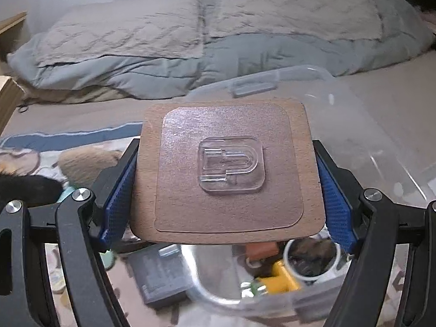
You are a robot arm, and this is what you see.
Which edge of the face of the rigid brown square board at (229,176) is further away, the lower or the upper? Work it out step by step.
Normal (right, down, forward): [-0.08, -0.33, -0.94]
Result: the upper edge
